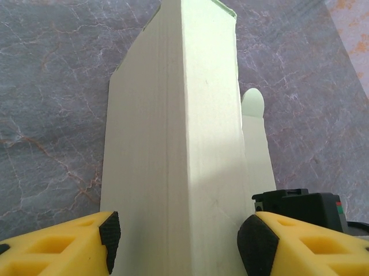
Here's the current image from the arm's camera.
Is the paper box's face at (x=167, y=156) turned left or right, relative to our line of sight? left
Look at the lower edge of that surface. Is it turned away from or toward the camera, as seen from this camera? toward
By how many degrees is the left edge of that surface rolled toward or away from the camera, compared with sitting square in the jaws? 52° away
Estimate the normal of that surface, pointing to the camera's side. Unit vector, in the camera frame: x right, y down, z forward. (-0.80, -0.15, -0.58)
